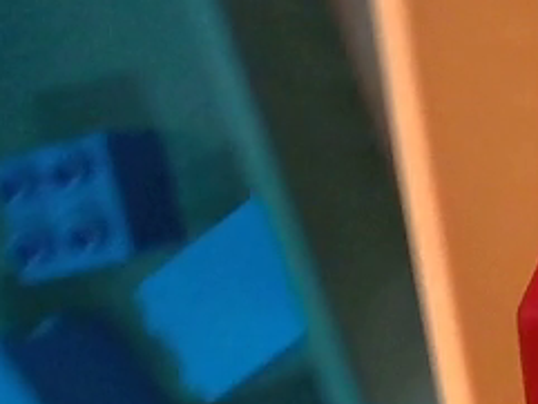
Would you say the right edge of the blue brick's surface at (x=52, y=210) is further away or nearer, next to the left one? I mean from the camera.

nearer

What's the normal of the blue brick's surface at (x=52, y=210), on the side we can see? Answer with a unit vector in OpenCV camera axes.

[-0.58, 0.14, -0.80]

